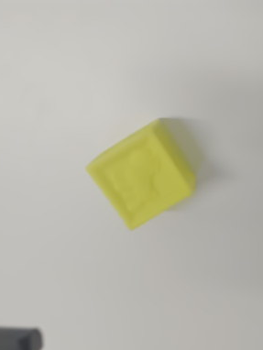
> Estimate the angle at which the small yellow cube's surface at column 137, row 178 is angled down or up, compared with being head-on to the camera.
down by 12°
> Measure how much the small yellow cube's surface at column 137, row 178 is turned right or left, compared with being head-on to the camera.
left by 8°
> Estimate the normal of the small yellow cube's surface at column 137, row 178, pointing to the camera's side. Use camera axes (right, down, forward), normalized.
(-0.14, 0.21, -0.97)
